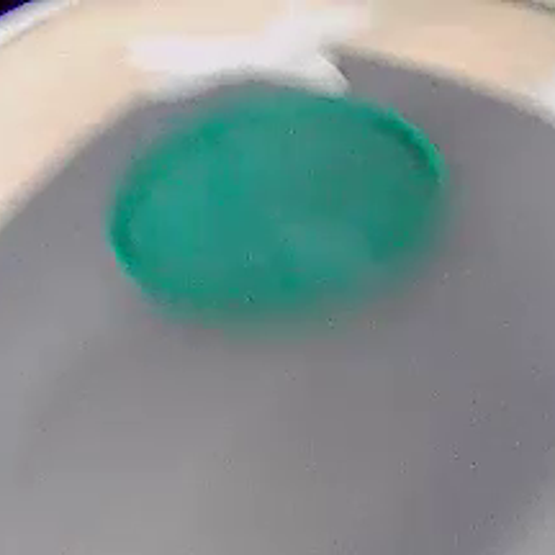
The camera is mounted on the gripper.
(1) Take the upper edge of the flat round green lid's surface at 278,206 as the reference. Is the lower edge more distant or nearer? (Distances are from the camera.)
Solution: Nearer
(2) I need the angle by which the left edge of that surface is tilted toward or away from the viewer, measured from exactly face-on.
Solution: Away by 10 deg
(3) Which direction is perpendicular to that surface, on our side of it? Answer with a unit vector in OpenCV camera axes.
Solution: x=-0.13, y=-0.53, z=-0.84
